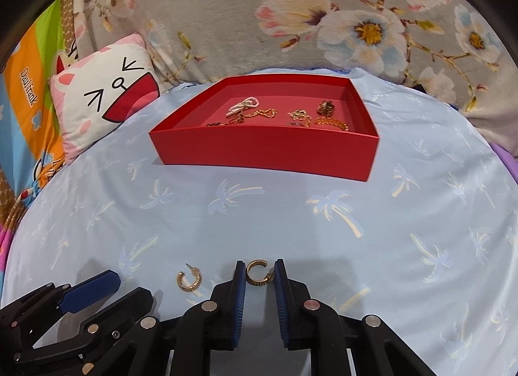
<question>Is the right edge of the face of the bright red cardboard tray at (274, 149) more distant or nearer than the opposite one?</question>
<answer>Nearer.</answer>
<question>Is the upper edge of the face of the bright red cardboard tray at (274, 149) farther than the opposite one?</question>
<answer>No.</answer>
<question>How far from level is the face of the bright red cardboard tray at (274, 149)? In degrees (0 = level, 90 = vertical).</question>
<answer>89°.</answer>
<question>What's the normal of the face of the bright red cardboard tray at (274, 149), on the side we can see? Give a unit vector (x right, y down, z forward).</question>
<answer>(-0.26, 0.69, -0.67)</answer>
